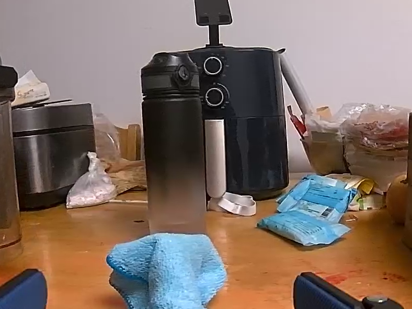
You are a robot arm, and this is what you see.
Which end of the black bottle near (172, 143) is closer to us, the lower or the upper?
Upper.
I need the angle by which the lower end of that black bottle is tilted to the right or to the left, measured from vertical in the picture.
Right by 4°.
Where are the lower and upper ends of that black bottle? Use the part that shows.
(178, 234) and (166, 52)
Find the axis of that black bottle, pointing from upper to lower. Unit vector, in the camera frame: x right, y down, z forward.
x=0.04, y=0.98, z=0.17
